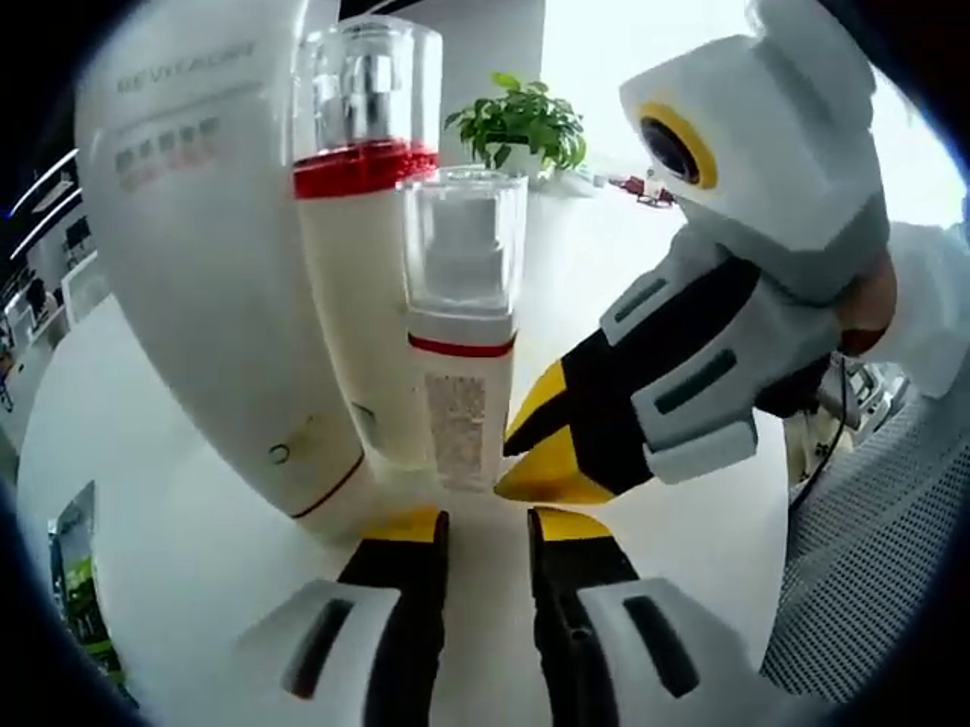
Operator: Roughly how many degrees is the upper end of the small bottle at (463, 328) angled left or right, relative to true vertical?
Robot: 2° left
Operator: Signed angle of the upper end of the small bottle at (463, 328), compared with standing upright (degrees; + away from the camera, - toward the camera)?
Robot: 4
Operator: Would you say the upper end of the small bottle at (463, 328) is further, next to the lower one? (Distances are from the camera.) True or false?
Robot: false
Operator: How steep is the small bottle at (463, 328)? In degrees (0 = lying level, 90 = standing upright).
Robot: 86°
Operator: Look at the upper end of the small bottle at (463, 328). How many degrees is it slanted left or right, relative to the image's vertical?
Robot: 2° left
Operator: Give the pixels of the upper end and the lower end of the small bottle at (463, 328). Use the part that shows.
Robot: (460, 167) and (470, 490)
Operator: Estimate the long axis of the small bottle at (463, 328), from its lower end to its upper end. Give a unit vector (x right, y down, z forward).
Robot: (0.01, -0.80, -0.60)
